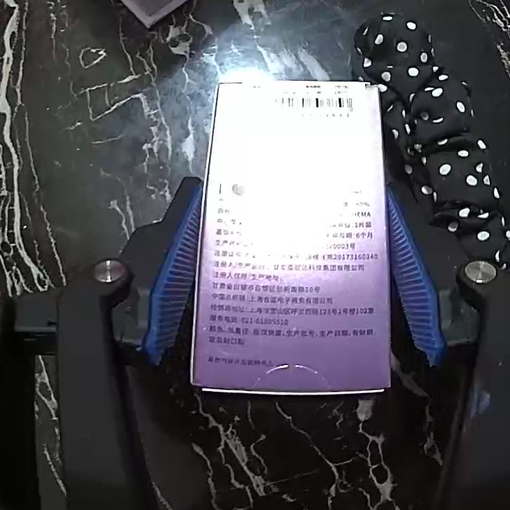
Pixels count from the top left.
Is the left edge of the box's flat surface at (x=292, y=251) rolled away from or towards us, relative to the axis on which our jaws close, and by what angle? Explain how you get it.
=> Normal (right, down, forward): x=-0.06, y=-0.13, z=-0.99
Line between the fingertips: x=1.00, y=0.02, z=-0.06
Result: 0°
